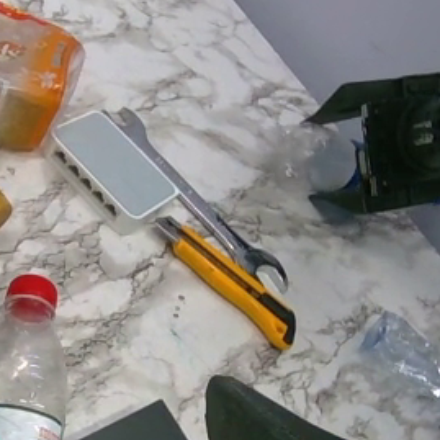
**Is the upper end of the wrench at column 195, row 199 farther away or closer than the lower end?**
farther away

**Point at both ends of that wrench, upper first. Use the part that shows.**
column 109, row 106 and column 281, row 294

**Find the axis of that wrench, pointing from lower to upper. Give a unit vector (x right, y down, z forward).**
(-0.66, -0.74, 0.13)

